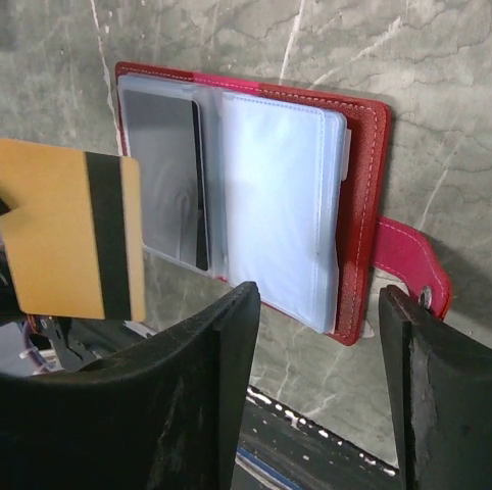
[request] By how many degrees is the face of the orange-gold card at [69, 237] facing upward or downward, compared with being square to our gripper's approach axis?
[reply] 21 degrees up
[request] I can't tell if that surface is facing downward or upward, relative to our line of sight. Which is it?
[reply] down
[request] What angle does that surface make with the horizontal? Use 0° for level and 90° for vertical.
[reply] 41 degrees
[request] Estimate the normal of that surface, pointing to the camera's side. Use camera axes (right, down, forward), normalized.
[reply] (-0.07, 0.49, -0.87)
